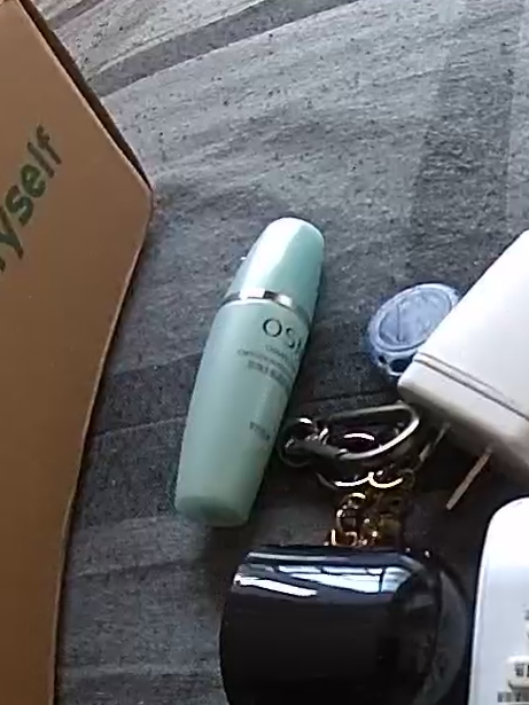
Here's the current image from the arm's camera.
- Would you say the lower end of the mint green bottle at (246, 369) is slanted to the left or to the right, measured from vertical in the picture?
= Left
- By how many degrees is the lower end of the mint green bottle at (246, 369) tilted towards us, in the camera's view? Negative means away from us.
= 29
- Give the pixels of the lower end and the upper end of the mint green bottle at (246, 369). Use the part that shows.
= (206, 524) and (299, 218)
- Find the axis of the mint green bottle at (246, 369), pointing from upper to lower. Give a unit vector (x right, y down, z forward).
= x=-0.23, y=0.84, z=-0.49
